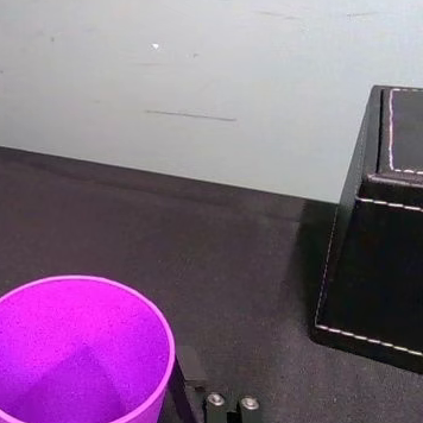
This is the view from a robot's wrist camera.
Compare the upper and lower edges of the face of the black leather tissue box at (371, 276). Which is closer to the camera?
Upper
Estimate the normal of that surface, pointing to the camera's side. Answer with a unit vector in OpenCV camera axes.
x=-0.27, y=0.49, z=-0.83
